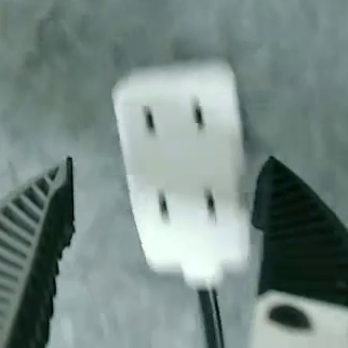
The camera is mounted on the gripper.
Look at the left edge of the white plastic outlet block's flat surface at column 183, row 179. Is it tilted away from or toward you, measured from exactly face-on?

away

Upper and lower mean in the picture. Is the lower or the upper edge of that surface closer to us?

upper

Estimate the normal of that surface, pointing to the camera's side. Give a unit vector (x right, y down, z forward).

[-0.18, 0.34, -0.92]

